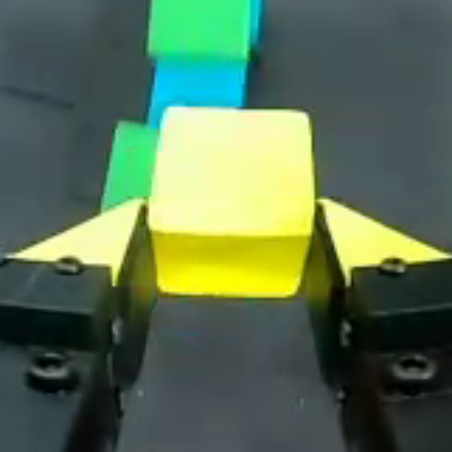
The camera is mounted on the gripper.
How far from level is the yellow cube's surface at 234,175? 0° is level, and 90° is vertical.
36°
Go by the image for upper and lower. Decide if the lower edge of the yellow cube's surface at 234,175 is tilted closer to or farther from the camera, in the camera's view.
closer to the camera
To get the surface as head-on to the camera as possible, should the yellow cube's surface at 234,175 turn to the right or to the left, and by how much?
turn it to the left by 1°
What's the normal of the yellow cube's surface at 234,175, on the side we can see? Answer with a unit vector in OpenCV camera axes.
[0.00, -0.50, -0.87]
